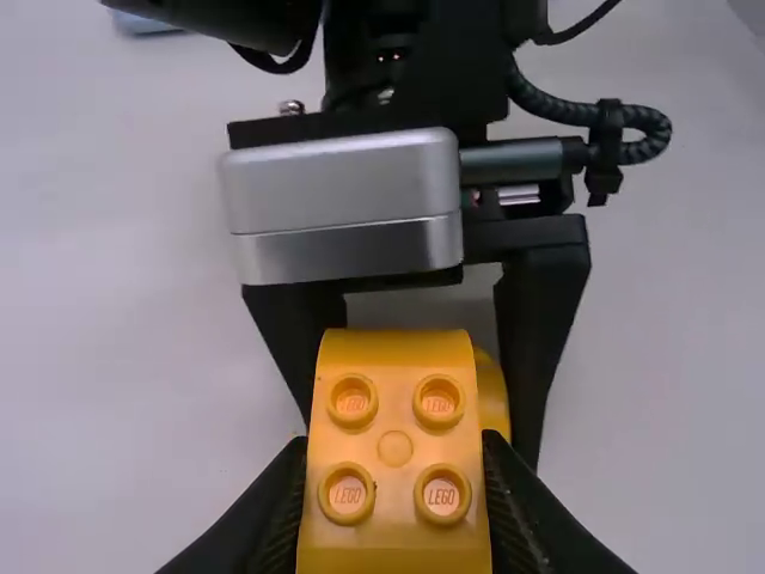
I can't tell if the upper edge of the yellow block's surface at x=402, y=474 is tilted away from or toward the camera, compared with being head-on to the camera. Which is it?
Away
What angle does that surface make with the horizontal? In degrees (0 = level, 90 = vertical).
2 degrees
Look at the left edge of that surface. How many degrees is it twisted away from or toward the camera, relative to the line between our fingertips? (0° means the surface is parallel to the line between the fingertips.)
Away by 2 degrees
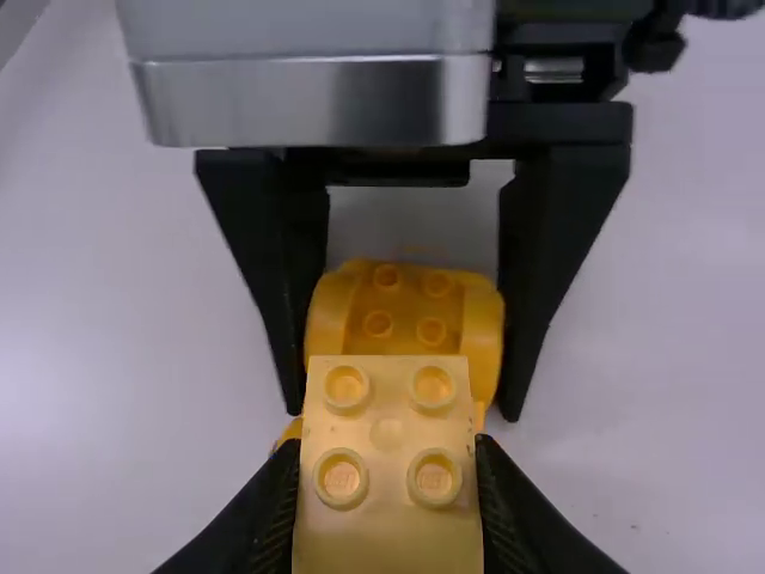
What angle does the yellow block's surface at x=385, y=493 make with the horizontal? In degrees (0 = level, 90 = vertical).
2 degrees
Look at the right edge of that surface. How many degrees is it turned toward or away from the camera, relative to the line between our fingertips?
Toward by 1 degree
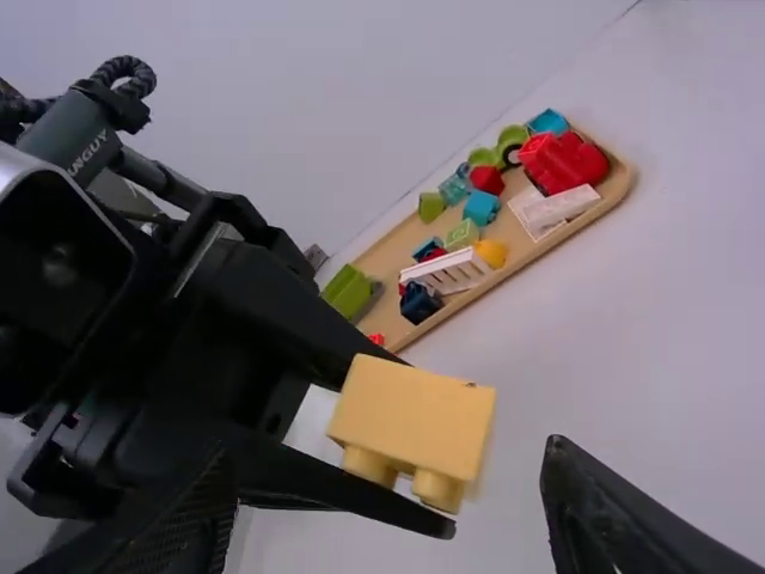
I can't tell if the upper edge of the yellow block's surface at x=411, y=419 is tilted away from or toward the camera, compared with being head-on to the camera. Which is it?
Away
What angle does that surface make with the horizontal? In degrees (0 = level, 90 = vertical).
42 degrees
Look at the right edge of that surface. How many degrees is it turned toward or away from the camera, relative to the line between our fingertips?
Toward by 8 degrees
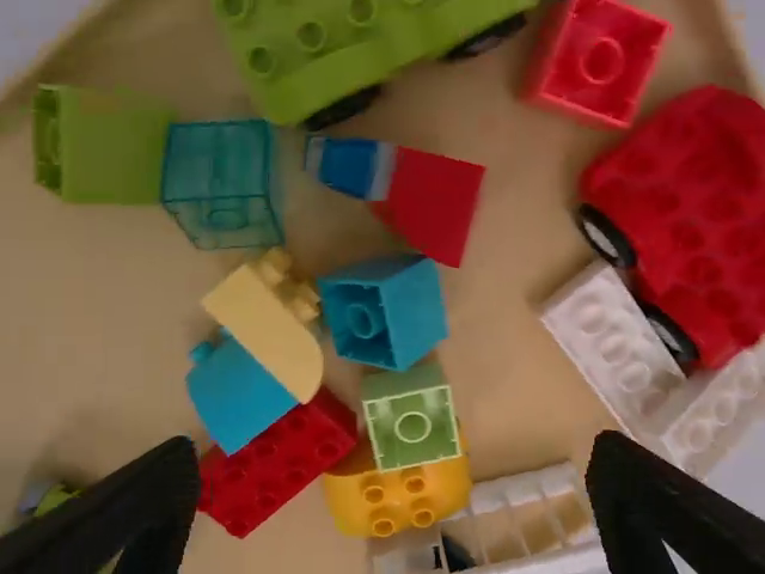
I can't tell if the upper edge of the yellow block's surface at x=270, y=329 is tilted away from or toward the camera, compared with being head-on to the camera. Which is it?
Toward
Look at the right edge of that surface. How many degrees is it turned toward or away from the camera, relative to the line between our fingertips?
Away by 3 degrees
